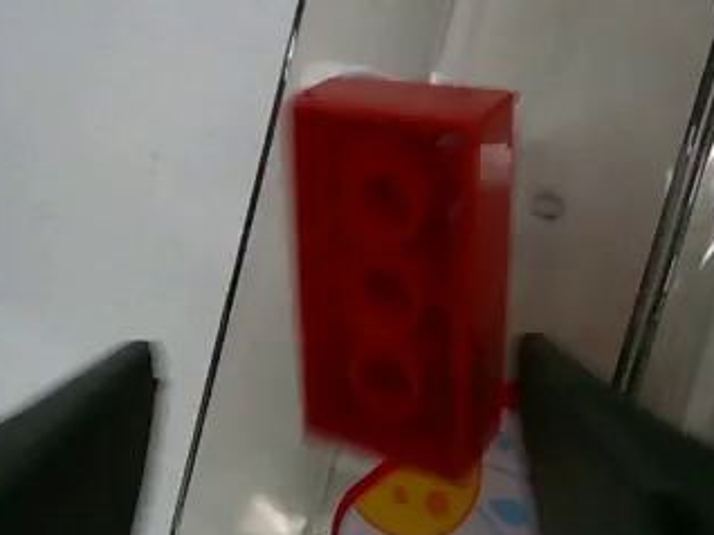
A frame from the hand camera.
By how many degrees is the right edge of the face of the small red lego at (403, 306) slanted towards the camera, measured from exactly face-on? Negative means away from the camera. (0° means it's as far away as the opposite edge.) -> 25
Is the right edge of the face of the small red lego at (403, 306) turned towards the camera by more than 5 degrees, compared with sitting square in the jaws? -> Yes
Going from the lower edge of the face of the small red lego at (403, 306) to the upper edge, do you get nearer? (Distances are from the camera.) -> Yes
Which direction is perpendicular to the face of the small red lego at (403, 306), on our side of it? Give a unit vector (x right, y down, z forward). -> [-0.44, 0.28, -0.85]
